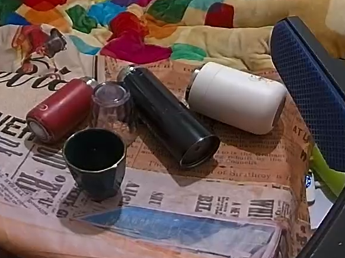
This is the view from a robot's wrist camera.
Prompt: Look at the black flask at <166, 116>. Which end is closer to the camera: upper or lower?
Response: lower

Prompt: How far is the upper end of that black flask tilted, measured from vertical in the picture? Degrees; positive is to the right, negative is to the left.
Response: -38

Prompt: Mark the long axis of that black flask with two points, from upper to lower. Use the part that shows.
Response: <129, 67> and <205, 163>

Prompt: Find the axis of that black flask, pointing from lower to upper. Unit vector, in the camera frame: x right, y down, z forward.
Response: x=-0.49, y=-0.67, z=0.56

